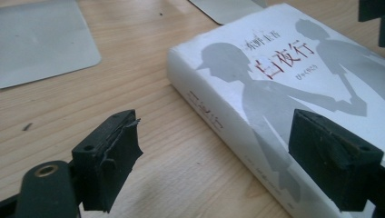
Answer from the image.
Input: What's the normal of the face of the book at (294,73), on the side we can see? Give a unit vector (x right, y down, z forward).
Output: [0.07, -0.56, -0.82]
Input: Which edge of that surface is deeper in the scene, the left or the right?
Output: the right edge
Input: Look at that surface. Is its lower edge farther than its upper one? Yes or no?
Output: no
